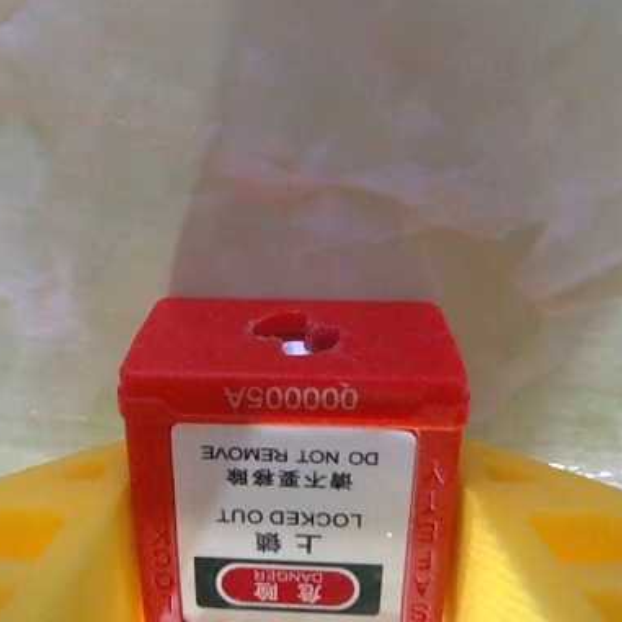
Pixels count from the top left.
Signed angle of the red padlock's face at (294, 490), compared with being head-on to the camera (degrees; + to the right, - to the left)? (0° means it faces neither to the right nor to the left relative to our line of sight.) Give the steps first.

Normal (right, down, forward): [0.00, 0.42, -0.91]
Result: -2

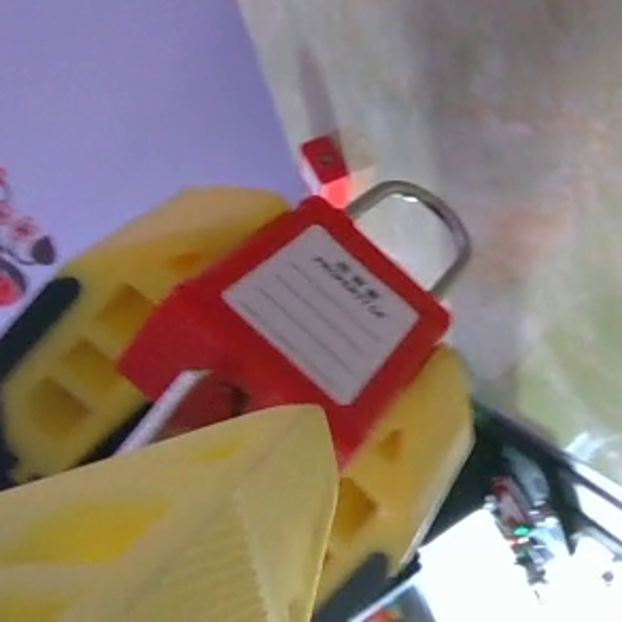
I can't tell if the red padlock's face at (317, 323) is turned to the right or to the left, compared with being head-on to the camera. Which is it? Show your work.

Normal (right, down, forward): [0.45, -0.56, -0.69]
Result: right

